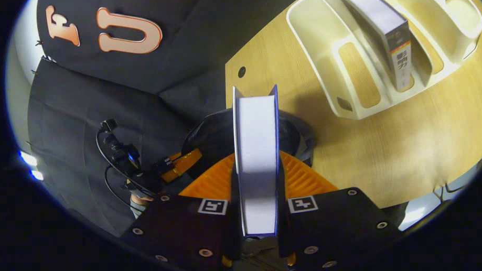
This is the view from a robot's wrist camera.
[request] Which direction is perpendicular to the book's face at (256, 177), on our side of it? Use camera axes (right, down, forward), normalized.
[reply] [-0.09, 0.03, -1.00]
